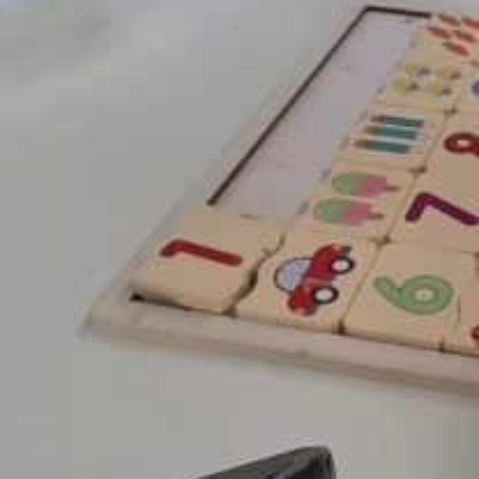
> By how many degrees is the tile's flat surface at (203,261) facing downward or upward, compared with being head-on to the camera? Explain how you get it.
Normal (right, down, forward): x=-0.18, y=-0.81, z=-0.57
Result: 54° up
